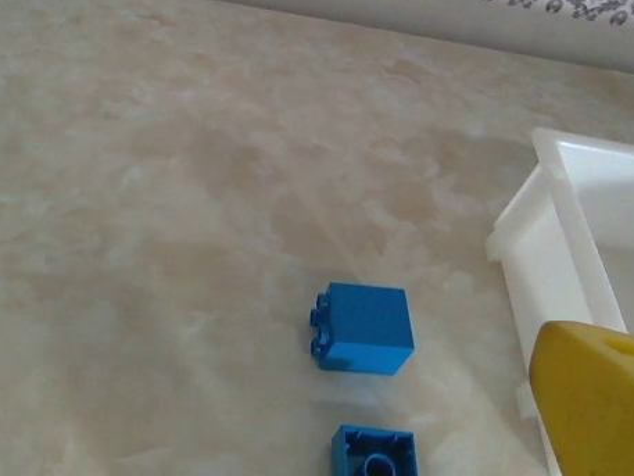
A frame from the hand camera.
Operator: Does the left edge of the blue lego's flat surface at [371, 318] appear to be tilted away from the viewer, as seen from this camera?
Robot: no
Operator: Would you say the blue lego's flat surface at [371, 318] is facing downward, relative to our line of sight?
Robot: no
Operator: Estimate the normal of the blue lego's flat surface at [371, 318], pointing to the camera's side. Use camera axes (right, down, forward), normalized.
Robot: [0.20, -0.54, -0.82]
